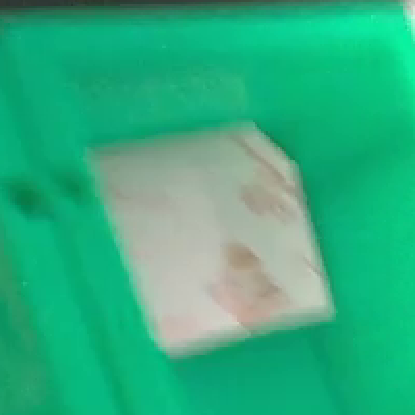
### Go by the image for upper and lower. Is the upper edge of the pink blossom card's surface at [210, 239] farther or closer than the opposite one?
Farther

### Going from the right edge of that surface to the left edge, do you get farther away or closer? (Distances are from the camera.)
Closer

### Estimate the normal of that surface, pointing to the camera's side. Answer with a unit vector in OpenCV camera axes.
(0.49, -0.28, -0.82)

